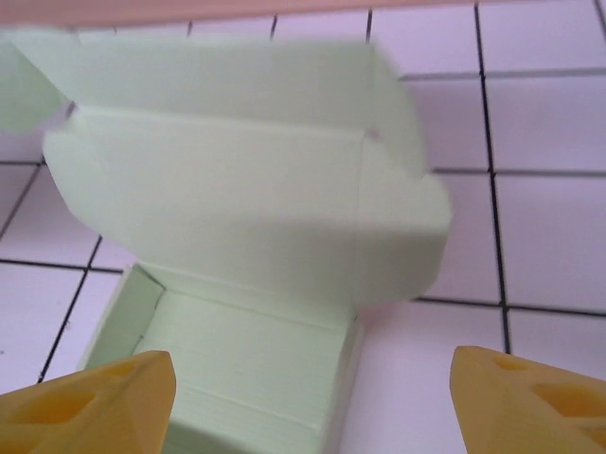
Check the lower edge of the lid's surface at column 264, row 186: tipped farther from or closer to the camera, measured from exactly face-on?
farther from the camera

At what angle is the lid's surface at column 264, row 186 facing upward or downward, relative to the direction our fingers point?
13° downward

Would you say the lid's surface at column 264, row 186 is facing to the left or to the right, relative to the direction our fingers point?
to the left

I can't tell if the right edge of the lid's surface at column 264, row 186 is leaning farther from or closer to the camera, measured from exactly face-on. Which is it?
closer to the camera

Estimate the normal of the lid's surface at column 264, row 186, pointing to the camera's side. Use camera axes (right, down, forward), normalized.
[-0.30, 0.61, -0.74]

